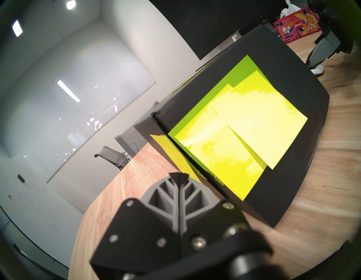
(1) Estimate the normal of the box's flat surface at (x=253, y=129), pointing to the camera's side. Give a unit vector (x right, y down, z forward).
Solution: [0.12, -0.15, -0.98]
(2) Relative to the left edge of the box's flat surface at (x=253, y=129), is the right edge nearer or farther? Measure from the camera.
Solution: Farther
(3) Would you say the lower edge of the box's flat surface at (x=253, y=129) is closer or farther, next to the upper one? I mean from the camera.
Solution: Closer
